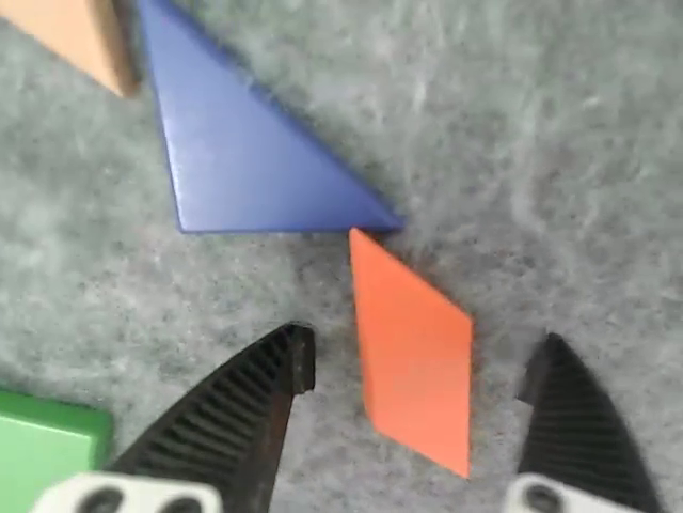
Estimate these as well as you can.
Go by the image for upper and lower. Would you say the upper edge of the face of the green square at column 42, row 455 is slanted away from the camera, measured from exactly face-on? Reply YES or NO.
NO
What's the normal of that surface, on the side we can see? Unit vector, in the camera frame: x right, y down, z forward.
(0.01, 0.32, -0.95)
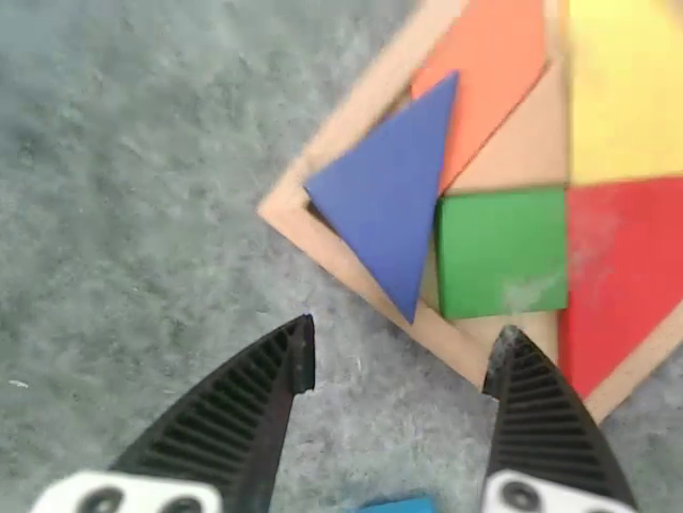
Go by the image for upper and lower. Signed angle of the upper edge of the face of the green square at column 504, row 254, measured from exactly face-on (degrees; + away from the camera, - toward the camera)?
-11
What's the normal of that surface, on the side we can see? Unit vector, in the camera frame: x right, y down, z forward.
(0.01, 0.19, -0.98)
